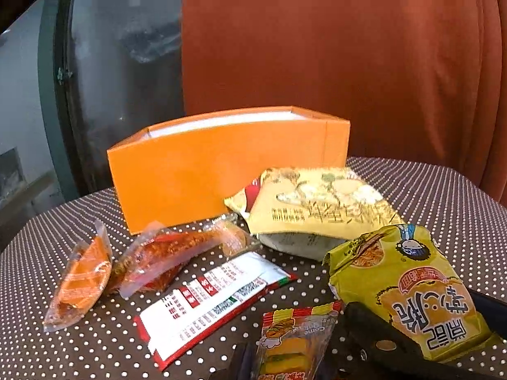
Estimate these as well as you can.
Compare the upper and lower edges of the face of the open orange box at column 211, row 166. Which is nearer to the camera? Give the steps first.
Normal (right, down, forward): x=0.17, y=0.40, z=-0.90
Result: Upper.

